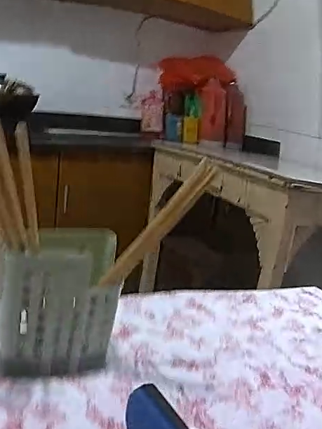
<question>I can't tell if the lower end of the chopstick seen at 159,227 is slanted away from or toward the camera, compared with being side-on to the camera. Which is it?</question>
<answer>Away.</answer>
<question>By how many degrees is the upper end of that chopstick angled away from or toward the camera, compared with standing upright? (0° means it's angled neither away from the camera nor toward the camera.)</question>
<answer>Toward by 7°.</answer>
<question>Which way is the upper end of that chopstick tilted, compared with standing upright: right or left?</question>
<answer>Right.</answer>
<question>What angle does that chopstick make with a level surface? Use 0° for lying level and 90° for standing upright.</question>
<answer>58°.</answer>
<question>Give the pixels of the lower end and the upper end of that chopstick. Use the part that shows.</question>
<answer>101,289 and 213,164</answer>
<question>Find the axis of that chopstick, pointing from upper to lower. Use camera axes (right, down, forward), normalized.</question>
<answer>(-0.65, 0.71, 0.28)</answer>
